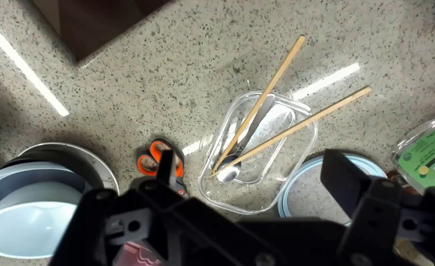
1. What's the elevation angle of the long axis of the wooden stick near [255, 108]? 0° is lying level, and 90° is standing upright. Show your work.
Ends: upper [304, 36]; lower [212, 172]
Axis, lower to upper (right, down, forward): (0.41, -0.69, -0.60)
Up: (0.03, 0.45, -0.90)
Result: 14°
